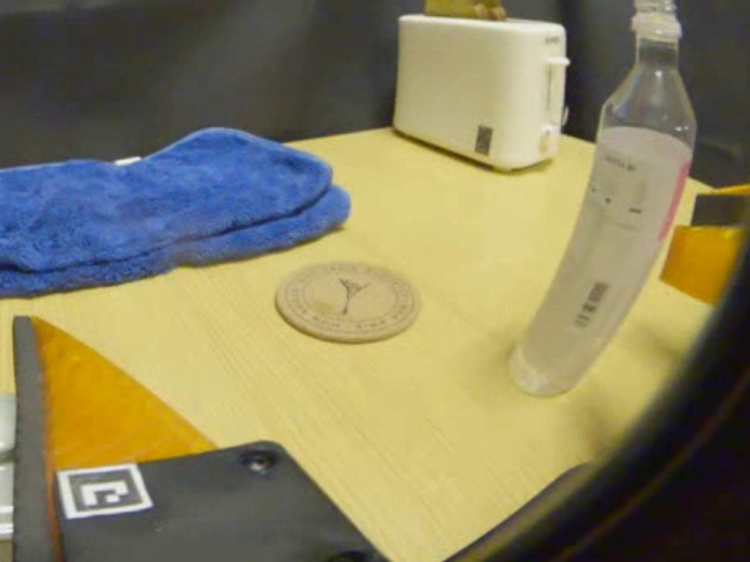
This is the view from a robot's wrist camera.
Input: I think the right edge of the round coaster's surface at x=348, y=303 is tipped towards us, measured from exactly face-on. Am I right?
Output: No.
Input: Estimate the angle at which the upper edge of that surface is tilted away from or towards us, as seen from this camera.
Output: 54° away.
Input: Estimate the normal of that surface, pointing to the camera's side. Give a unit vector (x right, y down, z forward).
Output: x=0.18, y=-0.83, z=-0.53
